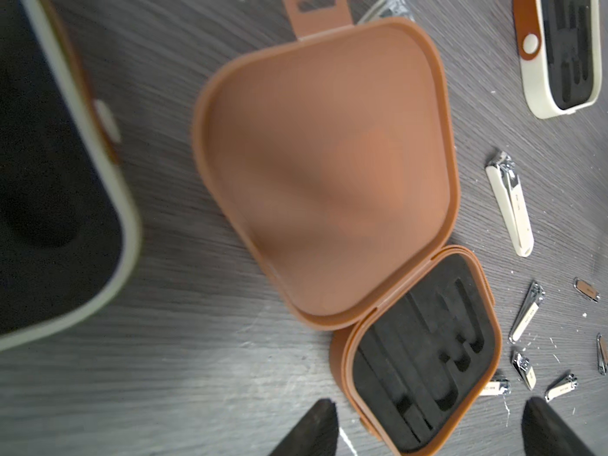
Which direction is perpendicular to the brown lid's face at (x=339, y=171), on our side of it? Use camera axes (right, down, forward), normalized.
x=0.29, y=0.15, z=-0.94
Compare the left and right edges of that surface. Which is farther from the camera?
Right.
